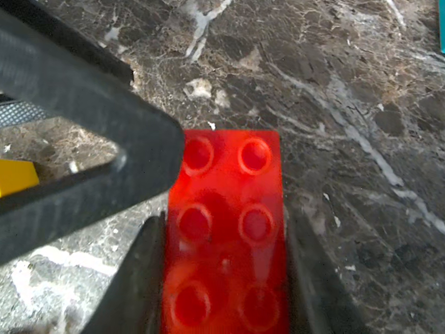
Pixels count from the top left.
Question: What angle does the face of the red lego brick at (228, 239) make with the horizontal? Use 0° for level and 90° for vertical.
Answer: 12 degrees.

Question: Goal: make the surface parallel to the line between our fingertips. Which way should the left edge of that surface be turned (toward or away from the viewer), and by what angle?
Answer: Turn it away from the viewer by 2 degrees.

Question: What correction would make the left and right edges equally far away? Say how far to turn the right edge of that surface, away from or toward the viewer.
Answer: Turn it toward the viewer by 3 degrees.

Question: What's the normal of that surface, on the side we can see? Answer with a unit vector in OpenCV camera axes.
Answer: [0.03, -0.22, -0.97]

